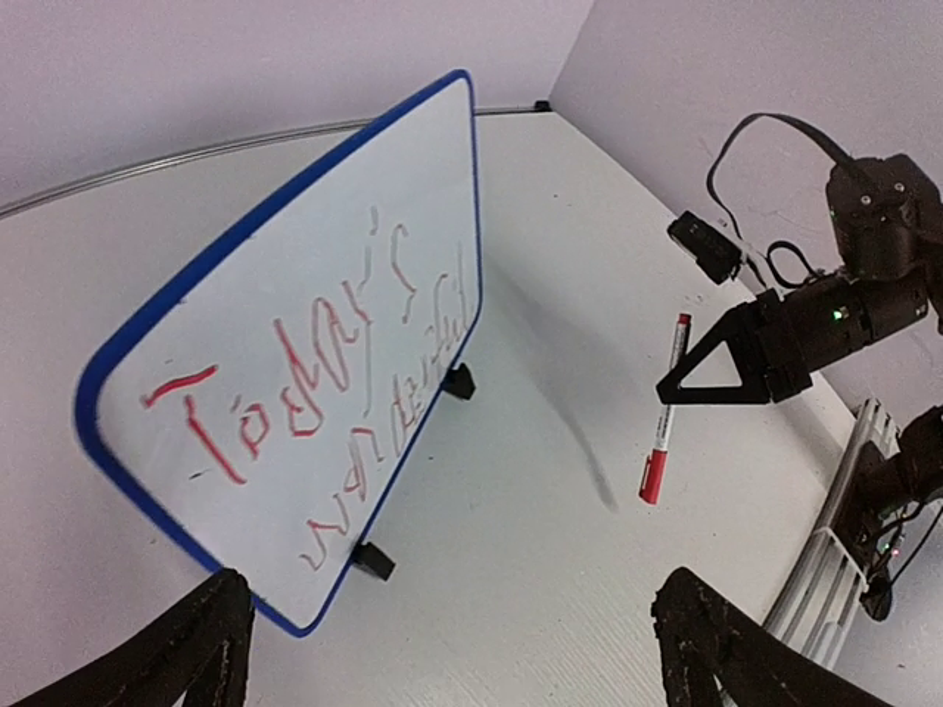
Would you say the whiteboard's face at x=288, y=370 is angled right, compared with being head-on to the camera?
Yes.

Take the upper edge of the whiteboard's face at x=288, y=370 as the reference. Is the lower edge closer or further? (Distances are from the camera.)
Further.

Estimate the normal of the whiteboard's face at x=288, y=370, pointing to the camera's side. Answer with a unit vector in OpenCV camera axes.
[0.94, 0.23, -0.27]

